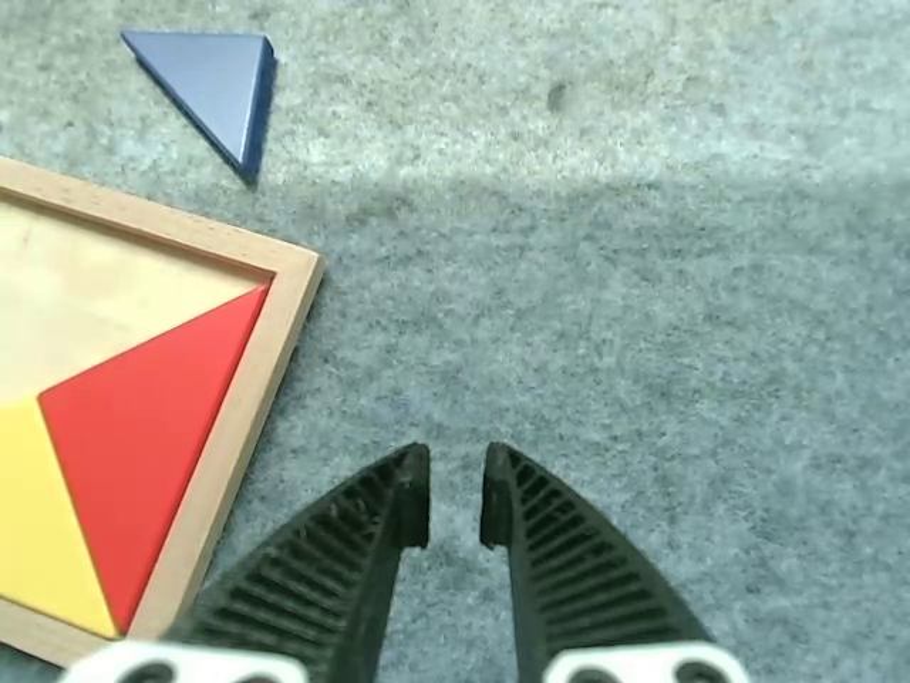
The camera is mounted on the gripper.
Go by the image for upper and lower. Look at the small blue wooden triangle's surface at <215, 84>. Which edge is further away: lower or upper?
the upper edge
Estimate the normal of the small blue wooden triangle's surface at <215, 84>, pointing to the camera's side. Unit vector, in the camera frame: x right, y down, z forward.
x=-0.05, y=-0.25, z=-0.97
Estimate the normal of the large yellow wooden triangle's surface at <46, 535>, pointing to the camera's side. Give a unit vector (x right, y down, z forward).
x=-0.06, y=-0.24, z=-0.97
